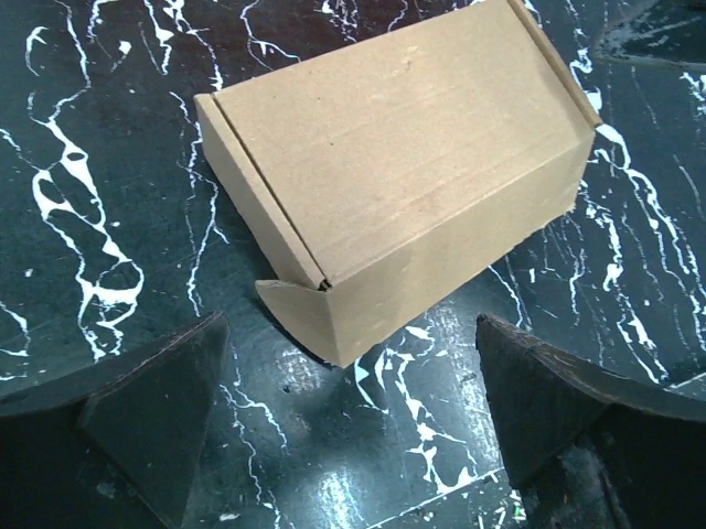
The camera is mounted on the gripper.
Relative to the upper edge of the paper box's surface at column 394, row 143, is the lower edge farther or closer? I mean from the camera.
Closer.

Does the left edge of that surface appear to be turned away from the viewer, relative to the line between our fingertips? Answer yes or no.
No.

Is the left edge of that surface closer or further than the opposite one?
Closer.

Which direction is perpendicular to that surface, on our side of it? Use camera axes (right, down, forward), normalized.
[0.28, -0.27, -0.92]

